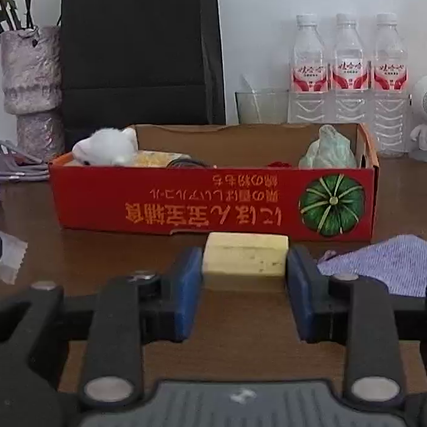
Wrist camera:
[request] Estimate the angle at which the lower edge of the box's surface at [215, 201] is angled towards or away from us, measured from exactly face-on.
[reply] 23° away from us
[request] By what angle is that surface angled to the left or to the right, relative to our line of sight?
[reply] 15° to the left
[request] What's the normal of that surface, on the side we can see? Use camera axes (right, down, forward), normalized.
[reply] x=-0.24, y=0.41, z=-0.88
